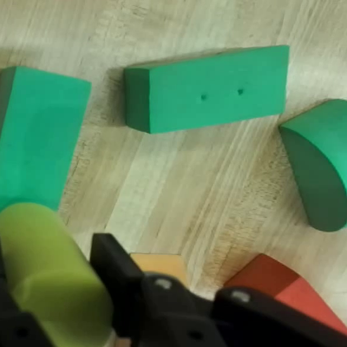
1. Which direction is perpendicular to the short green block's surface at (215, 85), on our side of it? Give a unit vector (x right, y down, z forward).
(0.40, 0.23, -0.89)
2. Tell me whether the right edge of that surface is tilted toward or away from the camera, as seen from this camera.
away
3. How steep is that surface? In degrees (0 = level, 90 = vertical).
1°
